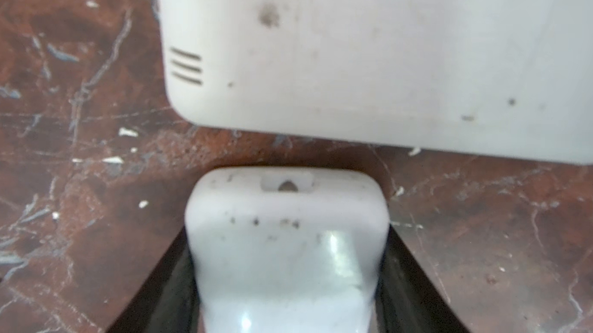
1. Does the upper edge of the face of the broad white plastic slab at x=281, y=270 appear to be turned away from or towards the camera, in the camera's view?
towards
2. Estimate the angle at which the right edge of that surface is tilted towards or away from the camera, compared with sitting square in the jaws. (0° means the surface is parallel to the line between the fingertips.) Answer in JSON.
{"direction": "towards", "degrees": 1}
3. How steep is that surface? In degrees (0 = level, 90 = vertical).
9 degrees
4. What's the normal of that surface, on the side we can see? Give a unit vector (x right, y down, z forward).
[0.01, 0.54, -0.84]
